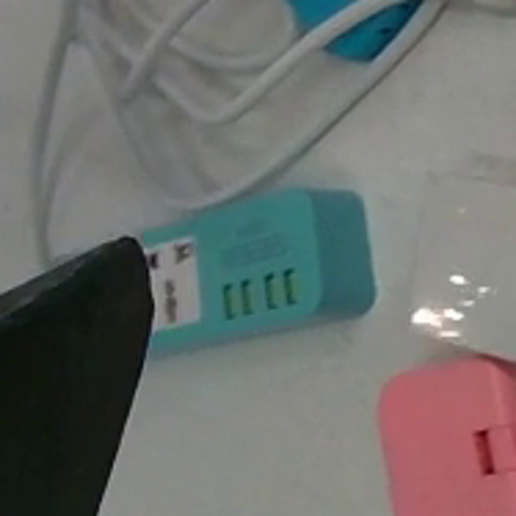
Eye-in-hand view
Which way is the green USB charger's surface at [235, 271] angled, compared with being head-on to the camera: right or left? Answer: left
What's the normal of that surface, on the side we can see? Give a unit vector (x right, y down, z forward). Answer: x=-0.70, y=-0.04, z=-0.71
